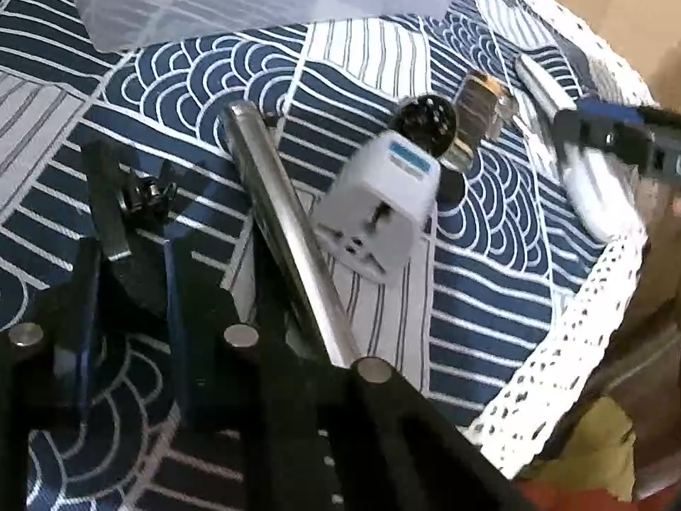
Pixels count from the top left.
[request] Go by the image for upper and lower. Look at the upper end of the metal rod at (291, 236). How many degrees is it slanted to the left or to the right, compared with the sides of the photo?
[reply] left by 22°
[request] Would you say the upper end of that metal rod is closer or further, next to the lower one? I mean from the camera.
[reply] further
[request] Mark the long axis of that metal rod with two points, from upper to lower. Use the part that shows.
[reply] (232, 105) and (342, 370)
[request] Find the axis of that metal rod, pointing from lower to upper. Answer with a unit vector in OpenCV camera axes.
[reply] [-0.41, -0.87, 0.28]
